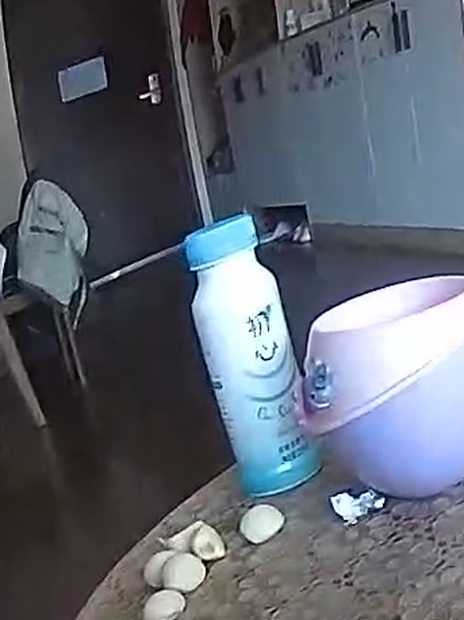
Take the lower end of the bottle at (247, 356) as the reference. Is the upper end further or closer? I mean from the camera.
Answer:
closer
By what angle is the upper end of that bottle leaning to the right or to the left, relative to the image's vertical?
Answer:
14° left
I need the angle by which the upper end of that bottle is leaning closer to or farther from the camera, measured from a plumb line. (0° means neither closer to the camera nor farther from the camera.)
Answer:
4° farther
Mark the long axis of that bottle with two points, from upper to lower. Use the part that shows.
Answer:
(217, 222) and (284, 490)
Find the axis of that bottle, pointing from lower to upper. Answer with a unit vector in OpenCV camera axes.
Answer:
x=-0.29, y=-0.95, z=-0.11
